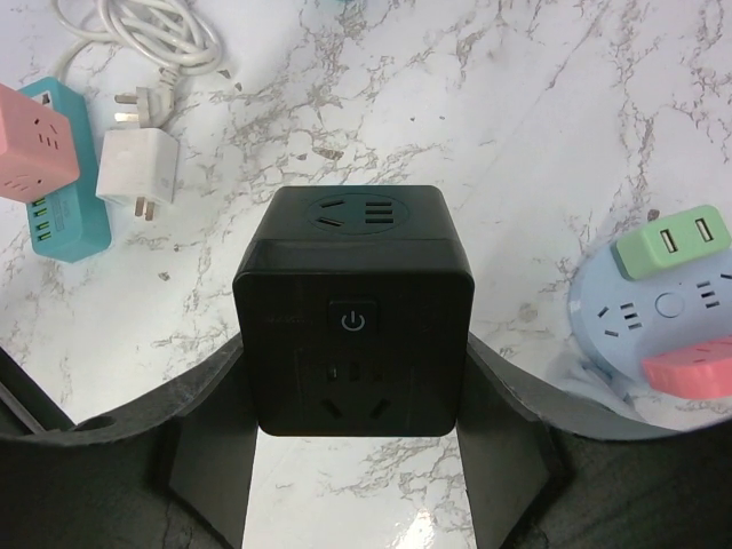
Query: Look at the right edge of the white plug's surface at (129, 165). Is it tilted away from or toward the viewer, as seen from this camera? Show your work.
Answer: Normal (right, down, forward): (-0.16, -0.17, -0.97)
Result: Toward
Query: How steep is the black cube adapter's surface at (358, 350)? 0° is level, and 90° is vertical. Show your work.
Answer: Normal (right, down, forward): (0.00, 0.50, -0.86)
Up: (-0.18, -0.17, -0.97)
Result: 41 degrees
